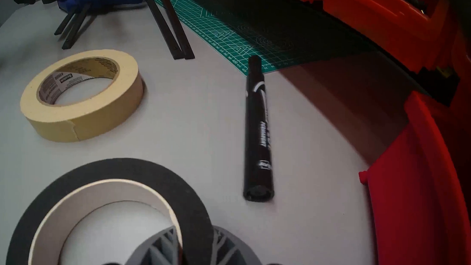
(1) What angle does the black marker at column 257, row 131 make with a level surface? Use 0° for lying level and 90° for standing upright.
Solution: 3°
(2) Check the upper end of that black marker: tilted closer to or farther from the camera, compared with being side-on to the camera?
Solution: farther
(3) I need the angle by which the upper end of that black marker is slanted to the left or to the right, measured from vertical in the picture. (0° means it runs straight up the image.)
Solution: 1° left
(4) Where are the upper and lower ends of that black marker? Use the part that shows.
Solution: column 254, row 55 and column 257, row 201
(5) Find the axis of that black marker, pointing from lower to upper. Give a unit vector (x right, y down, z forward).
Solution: [0.04, -0.68, 0.73]
